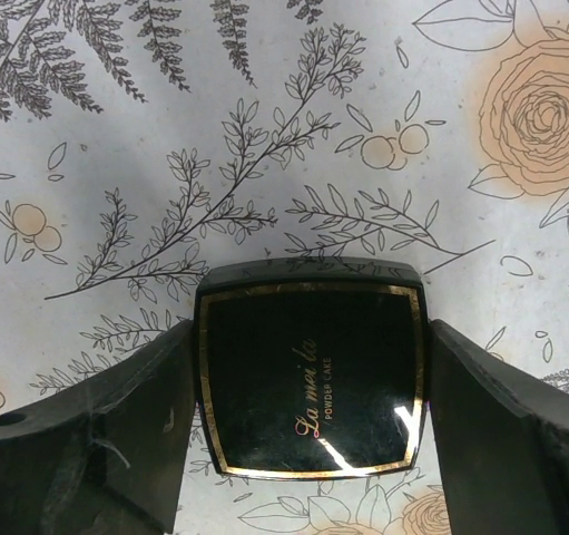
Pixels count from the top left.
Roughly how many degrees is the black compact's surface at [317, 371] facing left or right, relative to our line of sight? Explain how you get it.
Normal (right, down, forward): x=-0.07, y=0.20, z=-0.98
Result: 0°
